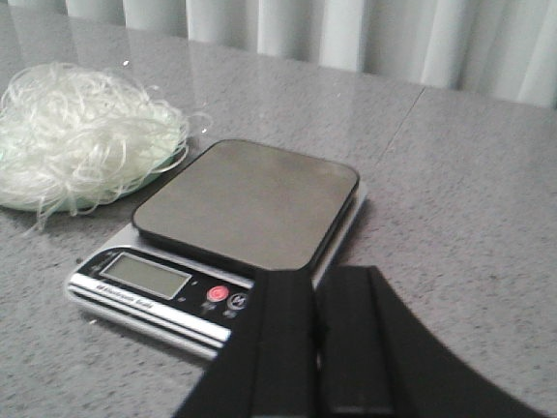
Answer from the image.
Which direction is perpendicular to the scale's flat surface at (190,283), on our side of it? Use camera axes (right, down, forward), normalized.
(-0.02, -0.74, -0.68)
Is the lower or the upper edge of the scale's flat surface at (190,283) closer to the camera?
Lower
